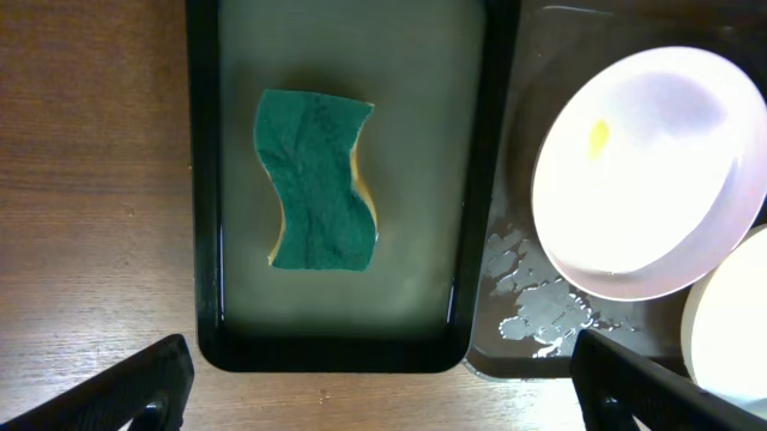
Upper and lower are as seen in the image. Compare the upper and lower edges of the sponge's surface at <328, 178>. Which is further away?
Lower
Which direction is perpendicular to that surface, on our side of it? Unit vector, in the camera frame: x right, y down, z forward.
x=0.10, y=0.25, z=-0.96
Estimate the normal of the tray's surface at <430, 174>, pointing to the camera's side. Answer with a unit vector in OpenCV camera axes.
x=0.11, y=0.22, z=-0.97
